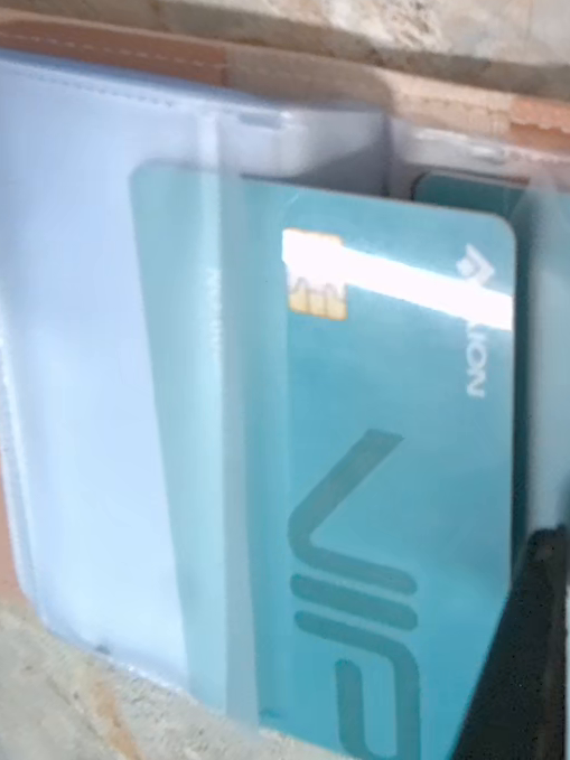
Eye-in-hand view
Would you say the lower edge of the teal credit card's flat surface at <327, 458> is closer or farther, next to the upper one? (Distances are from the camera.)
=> farther
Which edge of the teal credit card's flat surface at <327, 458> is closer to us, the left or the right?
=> the right edge
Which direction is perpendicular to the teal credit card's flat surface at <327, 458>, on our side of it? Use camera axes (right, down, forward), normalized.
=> (-0.58, 0.47, -0.66)
